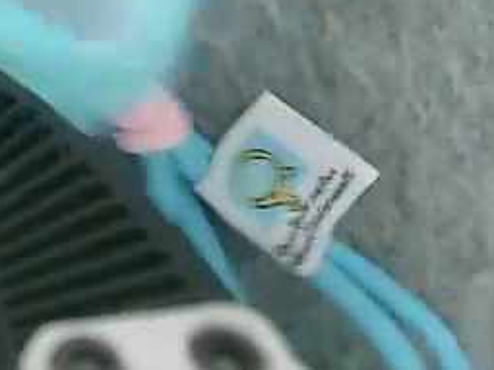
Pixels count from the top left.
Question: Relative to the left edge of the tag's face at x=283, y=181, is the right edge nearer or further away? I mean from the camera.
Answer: further away

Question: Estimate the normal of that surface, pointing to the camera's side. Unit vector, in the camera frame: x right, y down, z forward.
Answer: x=0.48, y=0.13, z=-0.87

